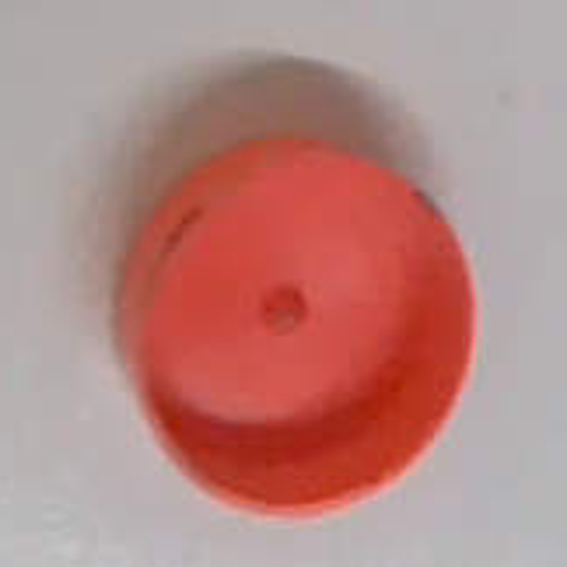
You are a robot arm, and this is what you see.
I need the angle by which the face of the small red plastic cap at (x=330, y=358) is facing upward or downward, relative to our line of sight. downward by 18 degrees
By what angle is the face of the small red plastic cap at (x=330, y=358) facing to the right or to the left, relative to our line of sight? to the right by 20 degrees
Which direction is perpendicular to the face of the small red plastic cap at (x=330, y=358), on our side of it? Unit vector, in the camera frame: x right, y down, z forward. [0.31, 0.26, -0.91]
